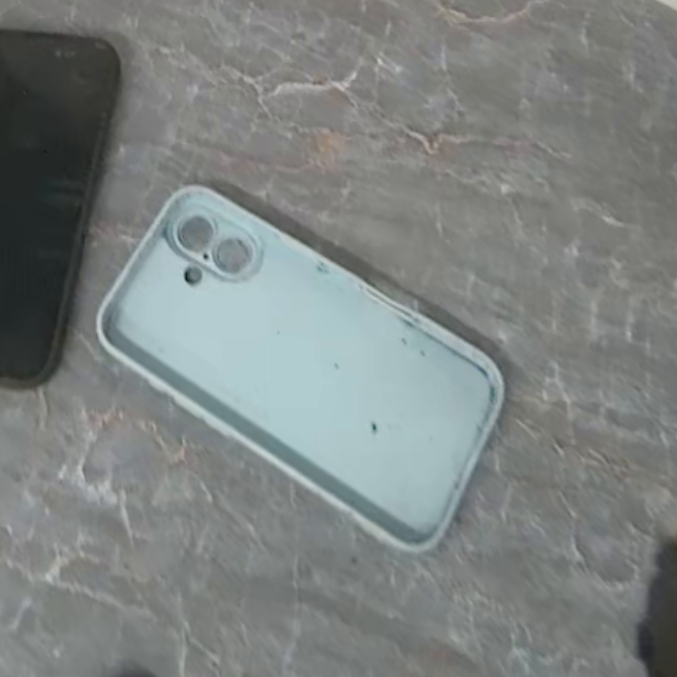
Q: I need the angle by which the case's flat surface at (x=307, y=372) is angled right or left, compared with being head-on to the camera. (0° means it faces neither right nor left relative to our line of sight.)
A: 1 degree right
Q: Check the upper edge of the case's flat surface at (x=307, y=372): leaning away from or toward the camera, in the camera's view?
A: Away
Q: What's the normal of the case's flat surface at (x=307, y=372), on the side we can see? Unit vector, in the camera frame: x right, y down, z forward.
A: (0.04, -0.28, -0.96)
